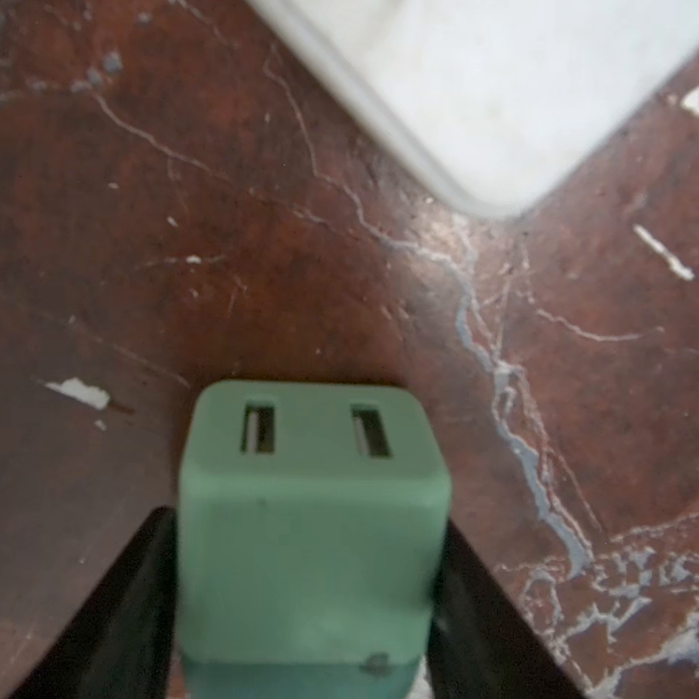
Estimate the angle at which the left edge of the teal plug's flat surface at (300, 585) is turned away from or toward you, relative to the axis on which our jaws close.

2° toward

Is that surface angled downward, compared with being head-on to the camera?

yes

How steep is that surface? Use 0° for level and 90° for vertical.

9°

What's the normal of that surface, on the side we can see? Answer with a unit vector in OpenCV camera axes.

(0.14, 0.38, -0.91)

